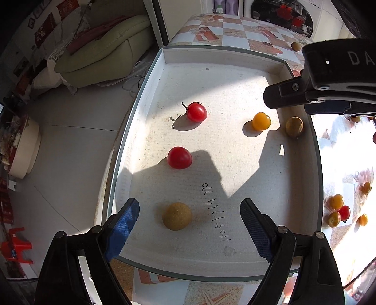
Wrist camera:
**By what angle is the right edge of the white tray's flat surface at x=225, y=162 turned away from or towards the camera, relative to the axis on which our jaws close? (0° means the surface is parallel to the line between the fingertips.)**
6° towards.

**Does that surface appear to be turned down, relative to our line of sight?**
No.

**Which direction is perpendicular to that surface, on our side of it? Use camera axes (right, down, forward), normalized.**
[-0.10, -0.35, -0.93]

